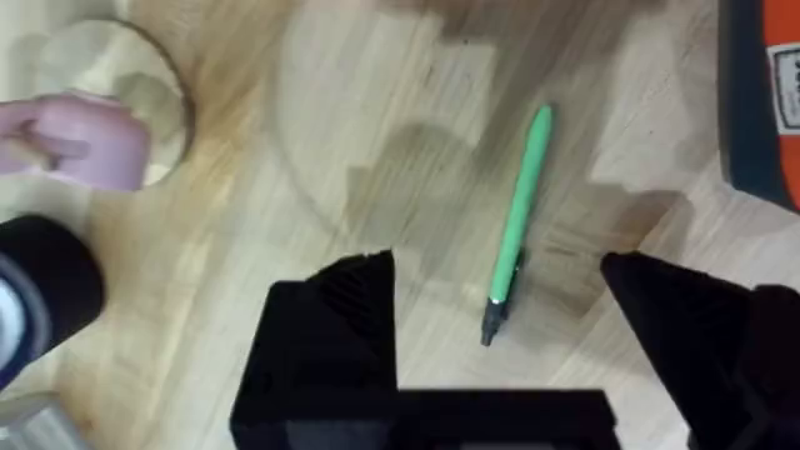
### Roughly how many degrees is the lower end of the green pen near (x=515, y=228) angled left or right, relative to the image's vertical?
Left by 14°.

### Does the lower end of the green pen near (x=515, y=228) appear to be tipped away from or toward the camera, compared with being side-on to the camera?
Away.

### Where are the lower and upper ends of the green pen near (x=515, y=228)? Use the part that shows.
(x=486, y=346) and (x=546, y=106)

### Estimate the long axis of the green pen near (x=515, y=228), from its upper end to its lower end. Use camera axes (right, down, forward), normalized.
(-0.15, 0.94, 0.32)

